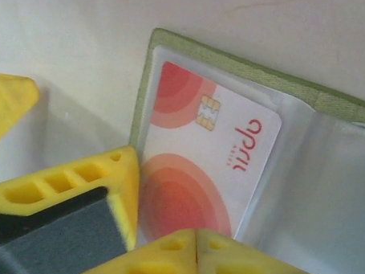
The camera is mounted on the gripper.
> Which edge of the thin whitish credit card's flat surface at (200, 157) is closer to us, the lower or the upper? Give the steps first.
Normal (right, down, forward): (-0.63, 0.17, -0.76)
Result: The upper edge
